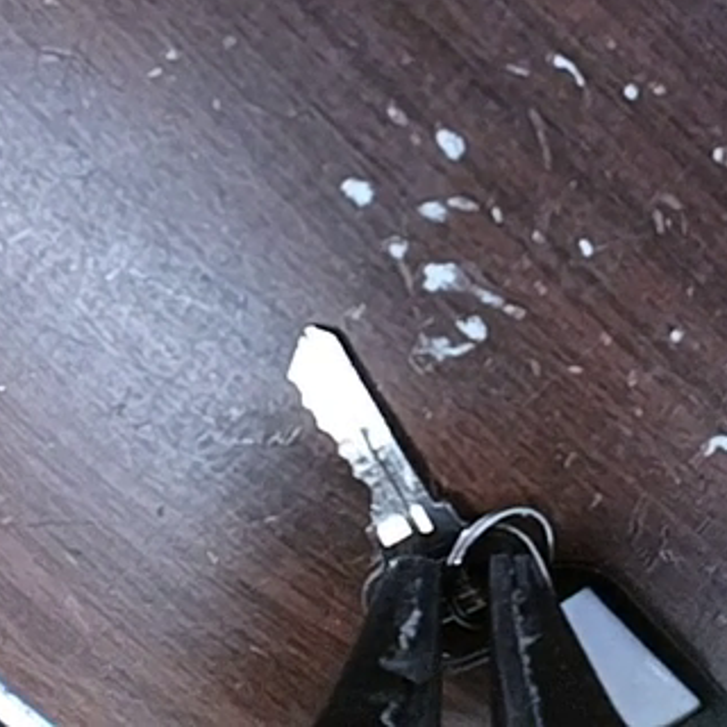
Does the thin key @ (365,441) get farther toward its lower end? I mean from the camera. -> Yes.
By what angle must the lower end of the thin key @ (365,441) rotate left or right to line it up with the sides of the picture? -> Turn it left by 31 degrees.
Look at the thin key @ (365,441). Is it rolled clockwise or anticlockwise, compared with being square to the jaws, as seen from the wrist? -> Anticlockwise.
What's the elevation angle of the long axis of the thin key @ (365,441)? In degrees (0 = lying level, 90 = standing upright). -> 1 degree.
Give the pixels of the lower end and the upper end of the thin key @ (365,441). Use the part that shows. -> (433,550) and (300,330)
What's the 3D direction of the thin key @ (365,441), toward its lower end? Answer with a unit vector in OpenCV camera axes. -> x=0.49, y=0.86, z=0.14
